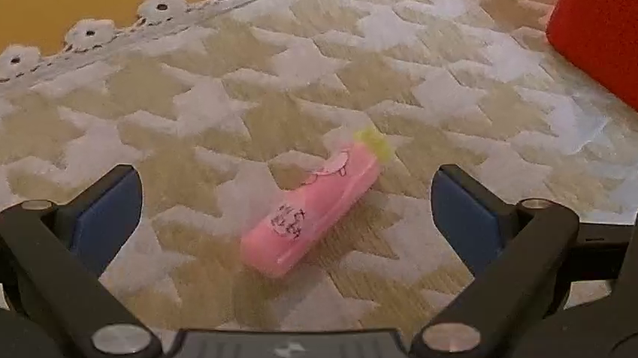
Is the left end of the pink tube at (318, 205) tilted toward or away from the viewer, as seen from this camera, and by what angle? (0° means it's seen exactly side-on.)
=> 26 deg toward
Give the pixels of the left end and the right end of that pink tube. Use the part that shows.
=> (250, 269) and (384, 139)
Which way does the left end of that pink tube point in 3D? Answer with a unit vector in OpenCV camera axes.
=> (-0.64, 0.61, -0.45)
